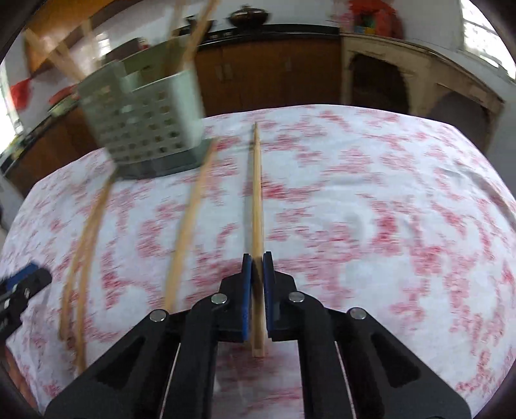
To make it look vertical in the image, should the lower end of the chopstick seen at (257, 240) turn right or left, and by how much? 0°.
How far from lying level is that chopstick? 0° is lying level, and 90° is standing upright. 0°.
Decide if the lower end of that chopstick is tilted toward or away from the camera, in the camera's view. Toward.
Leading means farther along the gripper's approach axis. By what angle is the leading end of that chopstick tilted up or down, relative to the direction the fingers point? 35° up.
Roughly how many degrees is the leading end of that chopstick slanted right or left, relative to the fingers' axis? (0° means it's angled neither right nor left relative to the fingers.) 0°.
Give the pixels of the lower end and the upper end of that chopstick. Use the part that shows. (258, 356) and (256, 122)
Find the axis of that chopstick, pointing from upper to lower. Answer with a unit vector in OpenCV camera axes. (0.01, 0.76, -0.65)
